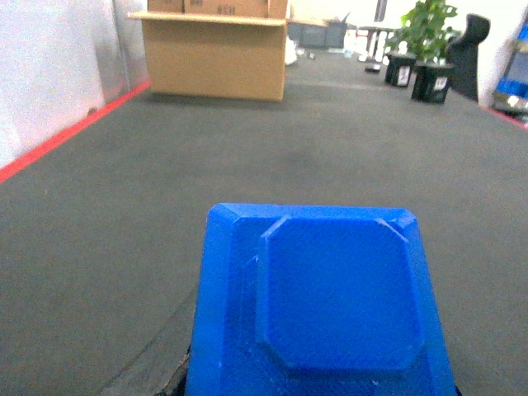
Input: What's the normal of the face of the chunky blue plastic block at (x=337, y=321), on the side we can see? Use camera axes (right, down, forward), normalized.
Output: [0.03, -0.33, -0.94]
